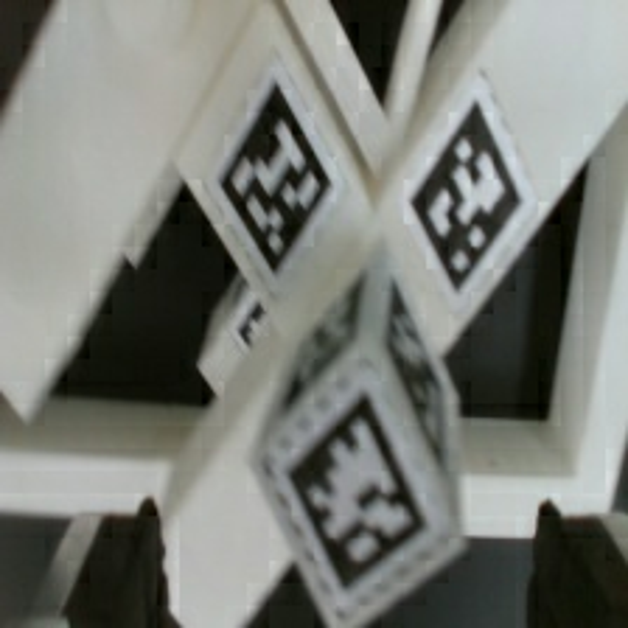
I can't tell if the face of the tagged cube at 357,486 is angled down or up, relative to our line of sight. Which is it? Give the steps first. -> Normal (right, down, forward): (-0.21, 0.40, -0.89)
Result: down
